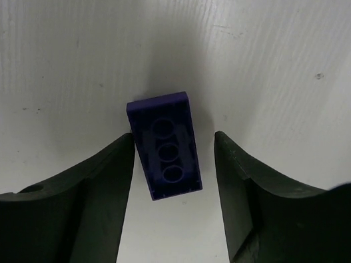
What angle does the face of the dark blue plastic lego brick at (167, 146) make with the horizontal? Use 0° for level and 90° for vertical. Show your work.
Normal (right, down, forward): x=0.10, y=0.52, z=-0.85
Up: x=0.13, y=0.53, z=-0.84
Result: 2 degrees
